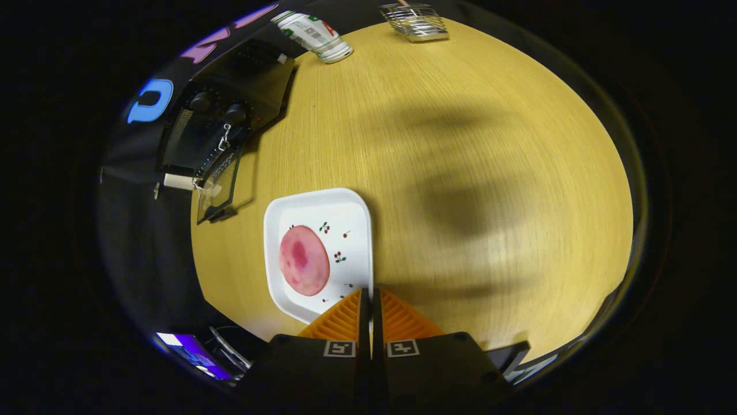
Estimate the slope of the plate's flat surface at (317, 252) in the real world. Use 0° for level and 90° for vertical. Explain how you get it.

Normal (right, down, forward): x=-0.39, y=-0.14, z=-0.91
Up: x=-0.44, y=-0.08, z=-0.90
Result: 4 deg

